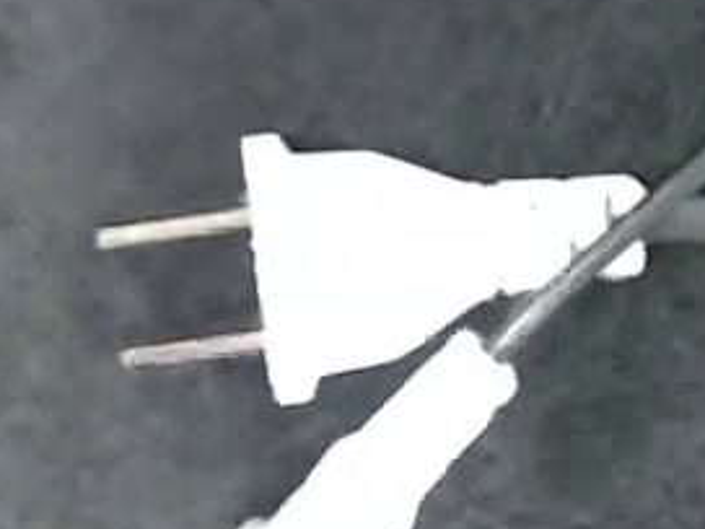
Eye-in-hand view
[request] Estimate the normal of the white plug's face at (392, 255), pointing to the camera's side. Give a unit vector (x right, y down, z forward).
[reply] [0.01, 0.32, -0.95]
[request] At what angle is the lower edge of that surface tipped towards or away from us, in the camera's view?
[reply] 18 degrees away
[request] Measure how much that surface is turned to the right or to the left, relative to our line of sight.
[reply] 2 degrees right
